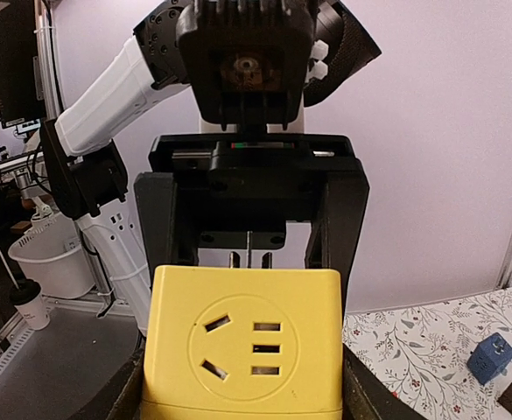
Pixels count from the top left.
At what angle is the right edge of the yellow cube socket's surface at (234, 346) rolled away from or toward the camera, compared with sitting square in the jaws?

2 degrees toward

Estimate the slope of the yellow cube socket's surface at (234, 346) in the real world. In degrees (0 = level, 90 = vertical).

43 degrees

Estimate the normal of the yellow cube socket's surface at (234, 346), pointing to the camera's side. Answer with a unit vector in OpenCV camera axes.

(0.02, -0.41, -0.91)

